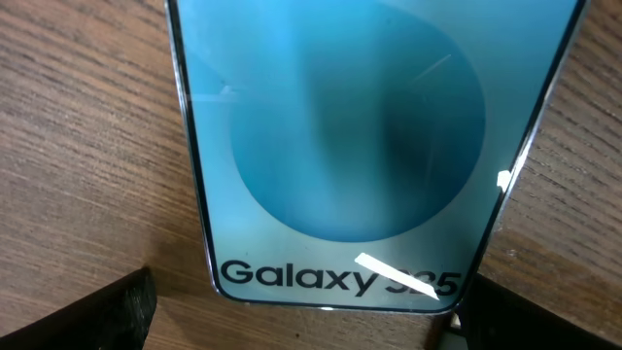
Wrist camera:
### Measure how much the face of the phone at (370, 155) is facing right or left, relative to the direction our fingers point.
left by 1°

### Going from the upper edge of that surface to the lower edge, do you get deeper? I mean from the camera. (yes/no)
yes

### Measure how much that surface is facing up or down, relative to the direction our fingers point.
down by 2°

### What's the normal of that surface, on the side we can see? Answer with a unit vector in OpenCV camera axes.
(-0.02, 0.46, -0.89)

